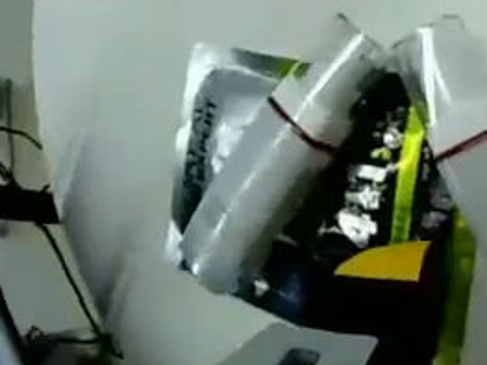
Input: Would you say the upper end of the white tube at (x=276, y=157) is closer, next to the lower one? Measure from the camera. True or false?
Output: true
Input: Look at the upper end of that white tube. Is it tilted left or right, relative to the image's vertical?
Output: right
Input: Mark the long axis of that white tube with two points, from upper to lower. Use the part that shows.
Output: (x=363, y=35) and (x=204, y=285)
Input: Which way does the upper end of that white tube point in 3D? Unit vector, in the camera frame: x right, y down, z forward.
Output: [0.52, -0.77, -0.38]
